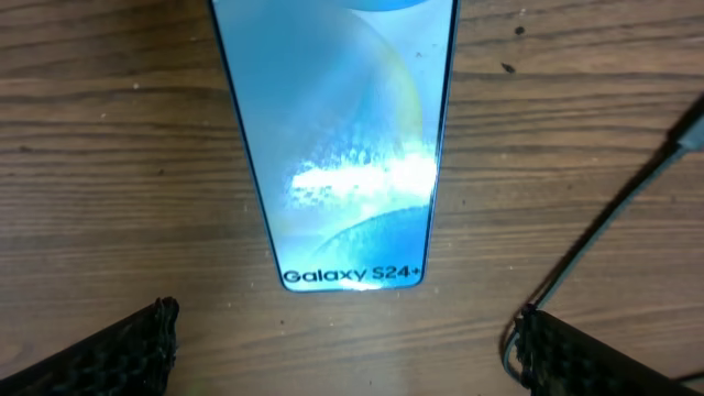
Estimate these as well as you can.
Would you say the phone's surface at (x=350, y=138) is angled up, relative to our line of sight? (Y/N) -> N
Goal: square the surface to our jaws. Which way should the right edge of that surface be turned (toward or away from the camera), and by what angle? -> turn it toward the camera by 2 degrees
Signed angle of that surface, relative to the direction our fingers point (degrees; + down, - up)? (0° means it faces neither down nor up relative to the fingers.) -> 12
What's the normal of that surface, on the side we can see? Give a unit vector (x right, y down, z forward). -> (0.02, 0.62, -0.78)
